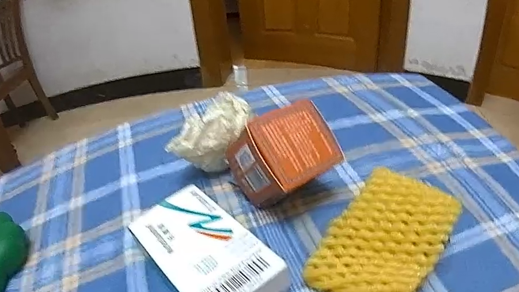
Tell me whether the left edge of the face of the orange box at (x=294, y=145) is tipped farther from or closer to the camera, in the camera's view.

closer to the camera

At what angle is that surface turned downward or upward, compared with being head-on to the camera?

upward by 23°

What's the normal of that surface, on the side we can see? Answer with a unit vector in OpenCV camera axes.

x=0.31, y=-0.36, z=-0.88

